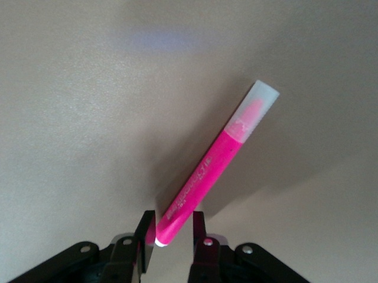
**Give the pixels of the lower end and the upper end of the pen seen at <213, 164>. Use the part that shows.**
<155, 243> and <269, 86>

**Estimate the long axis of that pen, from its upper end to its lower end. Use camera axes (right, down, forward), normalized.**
[-0.55, 0.81, 0.22]

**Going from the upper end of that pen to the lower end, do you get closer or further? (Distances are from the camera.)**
further

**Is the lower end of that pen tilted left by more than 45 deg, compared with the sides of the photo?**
no

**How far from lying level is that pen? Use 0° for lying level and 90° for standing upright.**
5 deg

